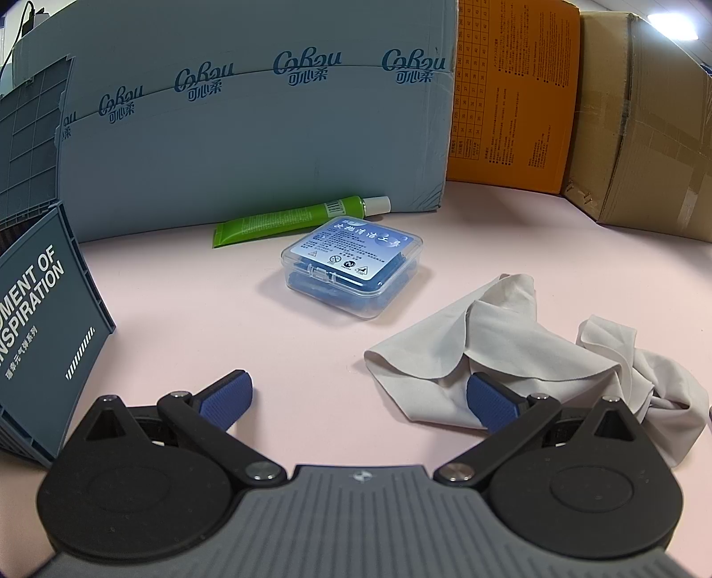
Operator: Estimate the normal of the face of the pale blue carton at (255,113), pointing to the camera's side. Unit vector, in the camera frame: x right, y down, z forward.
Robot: x=0.09, y=0.59, z=-0.80
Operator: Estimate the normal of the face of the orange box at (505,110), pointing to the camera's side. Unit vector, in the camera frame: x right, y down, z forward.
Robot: x=-0.07, y=0.58, z=-0.82
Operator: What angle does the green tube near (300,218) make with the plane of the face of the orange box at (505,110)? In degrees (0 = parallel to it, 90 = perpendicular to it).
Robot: 18 deg
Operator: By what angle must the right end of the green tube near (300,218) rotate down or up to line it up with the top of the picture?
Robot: turn it 12 deg down
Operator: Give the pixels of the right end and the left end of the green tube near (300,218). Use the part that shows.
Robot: (390,201) and (211,239)
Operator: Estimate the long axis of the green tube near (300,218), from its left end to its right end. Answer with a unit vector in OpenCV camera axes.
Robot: x=0.96, y=-0.22, z=0.14
